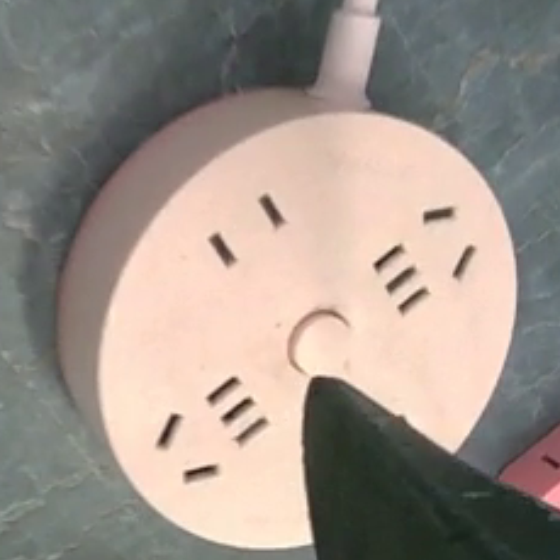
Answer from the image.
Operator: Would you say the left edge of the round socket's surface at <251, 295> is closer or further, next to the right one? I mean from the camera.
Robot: Closer
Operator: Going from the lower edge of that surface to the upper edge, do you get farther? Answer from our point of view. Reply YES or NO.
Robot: NO
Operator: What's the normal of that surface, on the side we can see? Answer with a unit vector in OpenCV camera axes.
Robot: (0.45, 0.31, -0.84)
